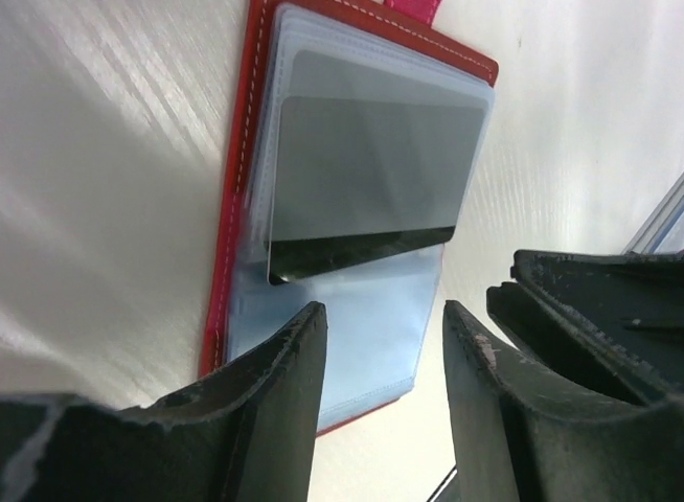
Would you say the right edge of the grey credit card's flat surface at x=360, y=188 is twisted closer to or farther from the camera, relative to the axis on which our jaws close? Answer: Farther
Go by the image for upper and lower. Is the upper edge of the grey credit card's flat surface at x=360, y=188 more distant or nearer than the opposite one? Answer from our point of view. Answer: Nearer
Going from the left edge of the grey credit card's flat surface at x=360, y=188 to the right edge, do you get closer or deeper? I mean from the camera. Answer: Deeper
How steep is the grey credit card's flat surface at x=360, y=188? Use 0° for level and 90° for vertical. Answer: 2 deg
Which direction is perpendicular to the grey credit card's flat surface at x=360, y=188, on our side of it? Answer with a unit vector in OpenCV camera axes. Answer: [0.62, 0.34, -0.71]
